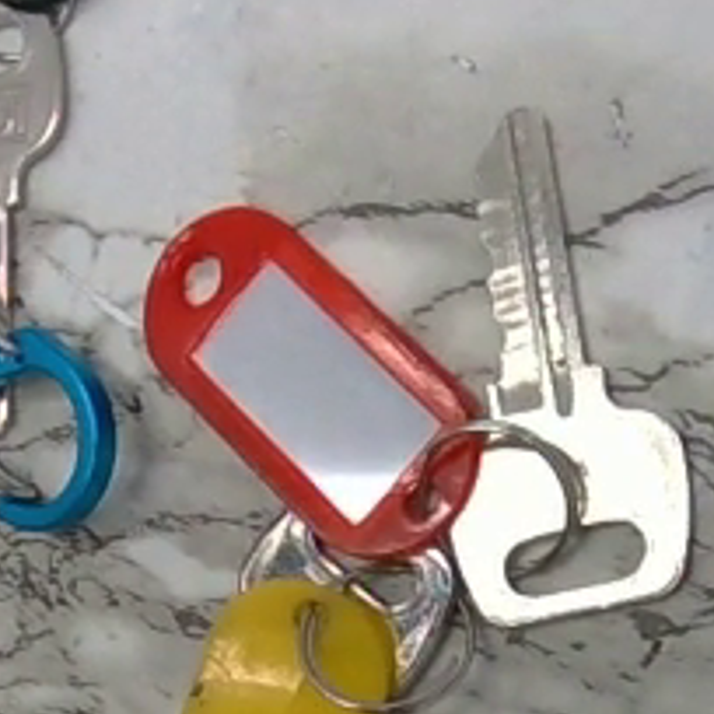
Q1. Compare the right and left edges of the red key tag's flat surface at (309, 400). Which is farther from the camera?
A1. left

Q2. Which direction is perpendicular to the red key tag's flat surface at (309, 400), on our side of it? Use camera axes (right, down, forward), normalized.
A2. (-0.36, -0.24, -0.90)

